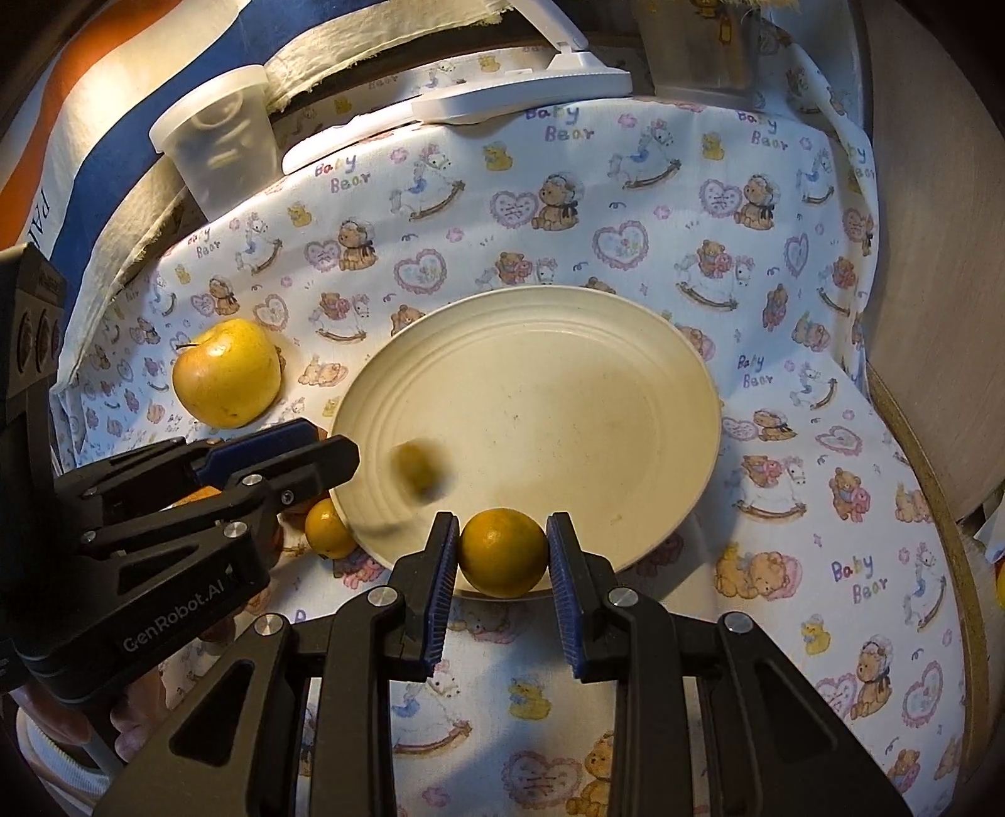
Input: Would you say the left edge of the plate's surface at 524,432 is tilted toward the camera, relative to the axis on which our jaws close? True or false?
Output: False
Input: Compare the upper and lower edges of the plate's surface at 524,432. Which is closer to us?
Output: Lower
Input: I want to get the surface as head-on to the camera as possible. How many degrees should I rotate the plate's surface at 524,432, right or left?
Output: Turn it 10° right
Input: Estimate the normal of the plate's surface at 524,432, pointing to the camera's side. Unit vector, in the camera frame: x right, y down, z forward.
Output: [-0.18, -0.64, -0.74]
